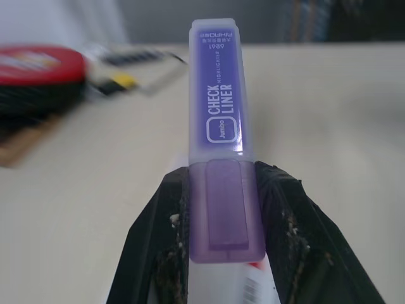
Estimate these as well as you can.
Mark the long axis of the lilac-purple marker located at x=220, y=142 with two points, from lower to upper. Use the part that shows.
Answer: x=224, y=262 and x=215, y=18
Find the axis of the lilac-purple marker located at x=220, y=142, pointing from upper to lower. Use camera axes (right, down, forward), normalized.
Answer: [0.00, 0.89, -0.45]
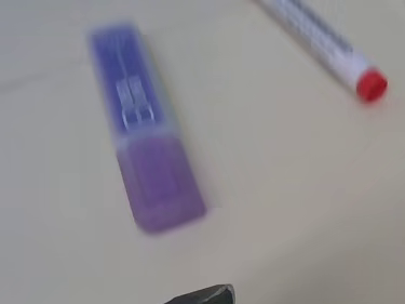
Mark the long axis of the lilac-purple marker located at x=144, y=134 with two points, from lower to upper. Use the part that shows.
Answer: x=174, y=227 and x=110, y=25
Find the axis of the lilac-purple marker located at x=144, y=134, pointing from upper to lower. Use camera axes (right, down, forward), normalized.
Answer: [0.24, 0.71, -0.66]
